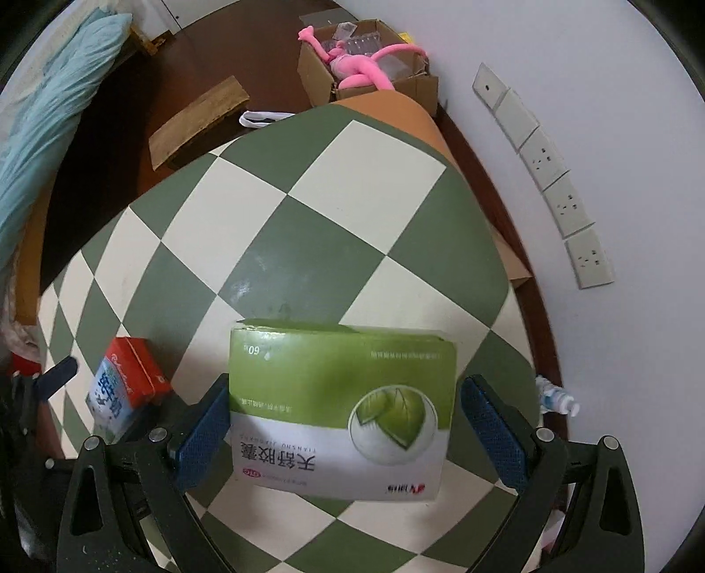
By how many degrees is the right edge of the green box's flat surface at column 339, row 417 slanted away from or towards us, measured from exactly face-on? 7° towards us
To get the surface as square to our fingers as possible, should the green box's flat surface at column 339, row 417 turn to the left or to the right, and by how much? turn it 5° to the right
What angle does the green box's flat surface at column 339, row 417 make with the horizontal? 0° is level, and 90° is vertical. 1°
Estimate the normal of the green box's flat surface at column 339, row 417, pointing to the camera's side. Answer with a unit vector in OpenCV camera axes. x=-0.07, y=-0.14, z=-0.99
